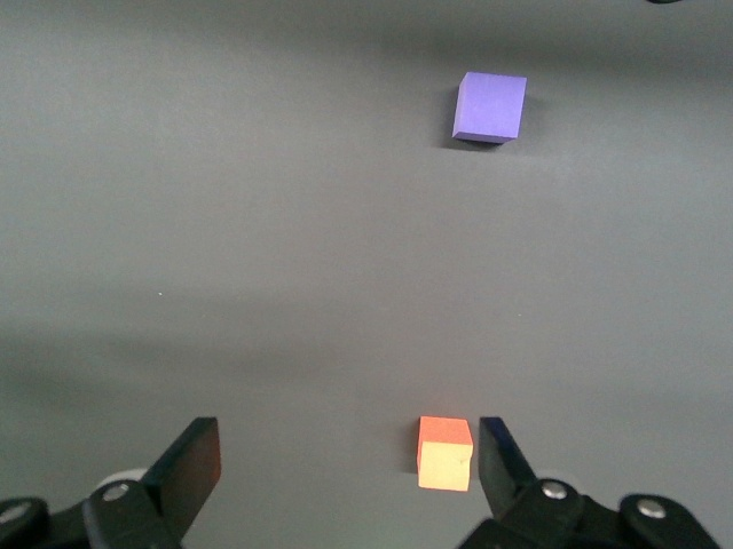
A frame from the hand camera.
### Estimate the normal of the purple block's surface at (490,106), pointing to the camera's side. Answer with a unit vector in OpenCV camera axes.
(-0.12, 0.19, -0.97)

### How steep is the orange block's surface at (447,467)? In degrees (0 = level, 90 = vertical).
2°

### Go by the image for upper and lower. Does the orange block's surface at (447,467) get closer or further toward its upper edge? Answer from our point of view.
closer

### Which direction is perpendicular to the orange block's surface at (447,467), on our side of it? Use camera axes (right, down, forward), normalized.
(-0.09, 0.15, -0.98)

